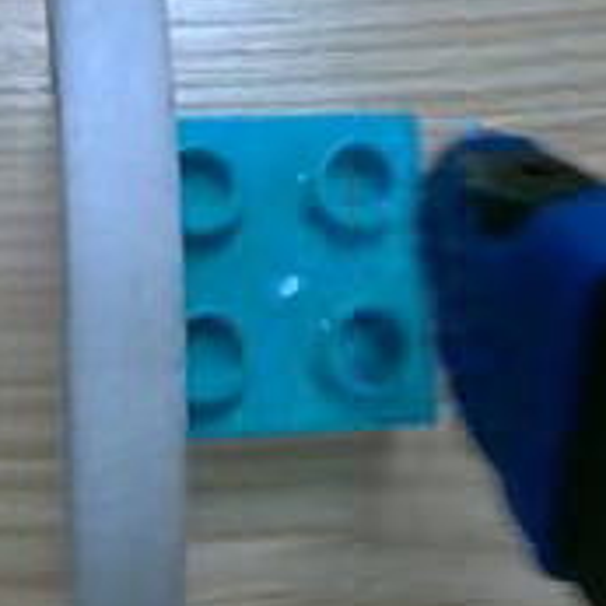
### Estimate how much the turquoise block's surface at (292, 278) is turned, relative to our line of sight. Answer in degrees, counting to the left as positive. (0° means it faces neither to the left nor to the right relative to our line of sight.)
-7

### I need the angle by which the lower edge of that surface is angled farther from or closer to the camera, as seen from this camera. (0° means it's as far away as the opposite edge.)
Closer to the camera by 6°

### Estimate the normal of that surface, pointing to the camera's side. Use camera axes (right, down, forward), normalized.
[0.12, -0.08, -0.99]

